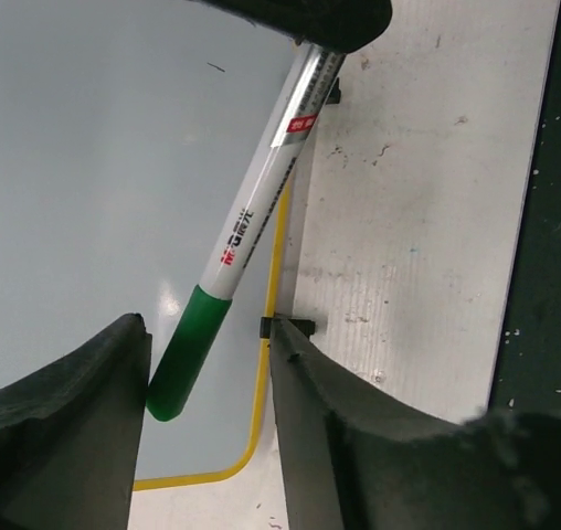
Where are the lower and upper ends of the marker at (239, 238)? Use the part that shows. (158, 419) and (324, 45)
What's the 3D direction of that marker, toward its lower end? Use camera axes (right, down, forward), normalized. (-0.42, 0.87, 0.28)
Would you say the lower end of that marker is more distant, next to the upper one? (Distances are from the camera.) yes
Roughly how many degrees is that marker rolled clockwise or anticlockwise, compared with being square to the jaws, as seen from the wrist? 25 degrees clockwise
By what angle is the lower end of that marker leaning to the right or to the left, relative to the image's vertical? 24 degrees left
